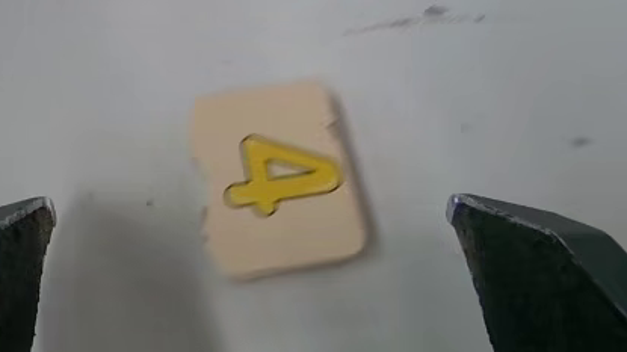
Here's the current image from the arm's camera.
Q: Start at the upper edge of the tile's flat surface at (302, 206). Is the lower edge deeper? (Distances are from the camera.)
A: no
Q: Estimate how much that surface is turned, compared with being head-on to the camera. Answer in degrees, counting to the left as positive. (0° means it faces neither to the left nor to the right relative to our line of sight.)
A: -6
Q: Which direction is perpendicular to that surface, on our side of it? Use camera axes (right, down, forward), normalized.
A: x=0.12, y=-0.42, z=-0.90
